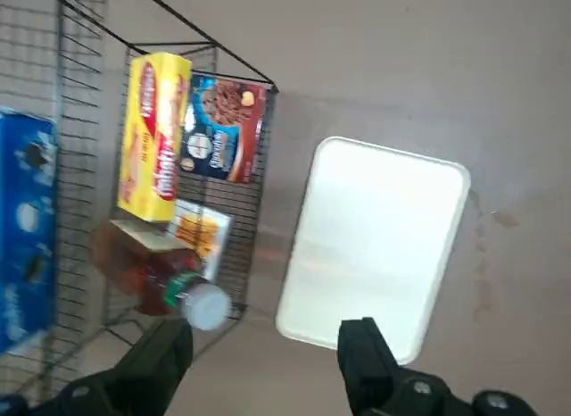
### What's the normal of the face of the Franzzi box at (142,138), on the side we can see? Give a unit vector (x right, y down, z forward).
x=-0.66, y=-0.01, z=-0.75

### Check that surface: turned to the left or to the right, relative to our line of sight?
left

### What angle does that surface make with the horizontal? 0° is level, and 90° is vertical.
37°

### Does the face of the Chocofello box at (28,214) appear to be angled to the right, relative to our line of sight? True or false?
true

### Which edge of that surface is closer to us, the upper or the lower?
upper

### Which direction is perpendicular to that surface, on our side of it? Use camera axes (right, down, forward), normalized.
x=0.96, y=0.18, z=-0.22

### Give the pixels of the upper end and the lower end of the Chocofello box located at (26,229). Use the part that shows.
(32,113) and (21,349)

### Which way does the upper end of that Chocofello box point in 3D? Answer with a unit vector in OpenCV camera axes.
x=0.16, y=-0.98, z=-0.12

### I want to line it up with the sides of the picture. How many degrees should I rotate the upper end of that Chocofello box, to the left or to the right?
turn it 3° left

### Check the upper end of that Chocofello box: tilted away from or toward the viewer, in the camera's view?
toward

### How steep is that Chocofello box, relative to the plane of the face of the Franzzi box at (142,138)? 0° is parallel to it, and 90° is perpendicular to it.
0°

